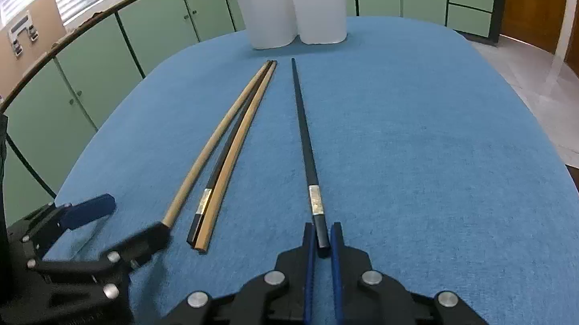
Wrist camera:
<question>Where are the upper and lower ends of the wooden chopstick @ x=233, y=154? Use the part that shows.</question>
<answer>x=276, y=61 and x=200, y=251</answer>
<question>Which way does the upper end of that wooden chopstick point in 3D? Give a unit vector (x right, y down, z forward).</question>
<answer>(0.15, -0.75, 0.65)</answer>
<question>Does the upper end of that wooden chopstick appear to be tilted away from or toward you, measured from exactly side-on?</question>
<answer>Away.</answer>
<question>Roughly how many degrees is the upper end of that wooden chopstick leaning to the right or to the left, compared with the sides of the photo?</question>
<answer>Right by 22 degrees.</answer>
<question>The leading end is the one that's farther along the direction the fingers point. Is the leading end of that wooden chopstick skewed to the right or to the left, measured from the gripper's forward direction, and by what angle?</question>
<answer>Right by 5 degrees.</answer>
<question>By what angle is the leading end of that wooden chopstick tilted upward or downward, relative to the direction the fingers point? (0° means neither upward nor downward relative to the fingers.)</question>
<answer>Up by 36 degrees.</answer>
